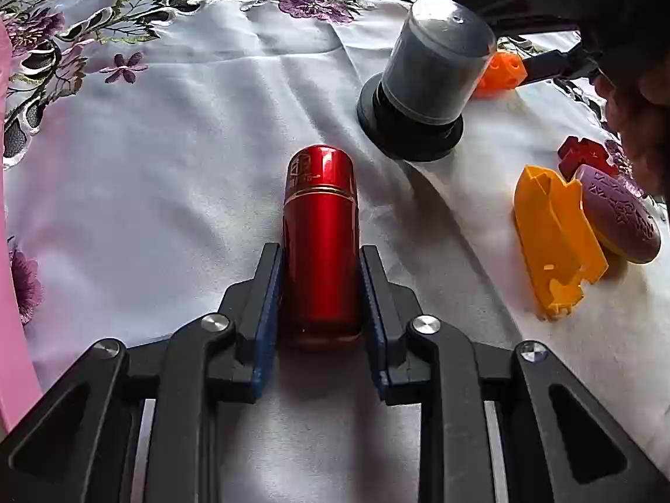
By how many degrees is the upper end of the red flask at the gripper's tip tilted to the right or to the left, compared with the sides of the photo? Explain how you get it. Ends: upper (x=321, y=145); lower (x=322, y=347)
Result: 0 degrees
